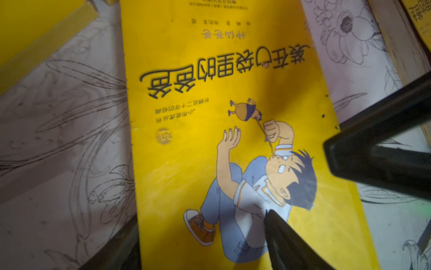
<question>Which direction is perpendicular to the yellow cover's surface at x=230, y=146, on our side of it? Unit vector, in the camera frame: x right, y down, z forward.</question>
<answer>x=0.24, y=-0.13, z=-0.96</answer>
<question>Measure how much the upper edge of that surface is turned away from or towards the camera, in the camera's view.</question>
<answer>away by 4 deg</answer>
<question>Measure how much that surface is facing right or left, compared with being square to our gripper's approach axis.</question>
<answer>right by 12 deg</answer>
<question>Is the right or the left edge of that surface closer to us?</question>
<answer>left</answer>
